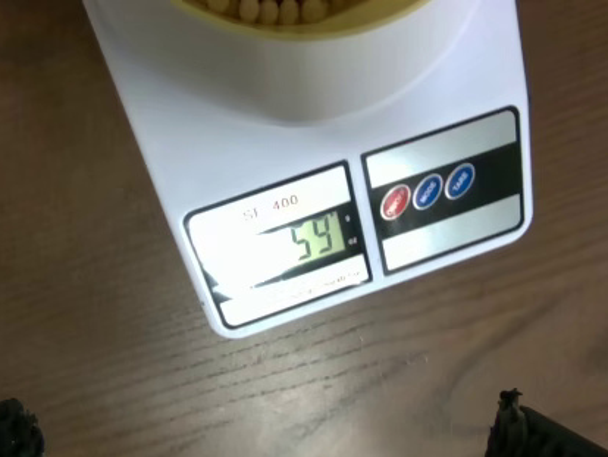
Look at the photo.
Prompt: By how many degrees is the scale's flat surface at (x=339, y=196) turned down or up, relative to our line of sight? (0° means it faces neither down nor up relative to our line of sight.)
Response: 15° down

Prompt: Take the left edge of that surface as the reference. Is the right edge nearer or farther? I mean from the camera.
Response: Farther

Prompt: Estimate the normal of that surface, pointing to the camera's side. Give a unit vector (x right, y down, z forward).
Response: [0.24, 0.30, -0.92]

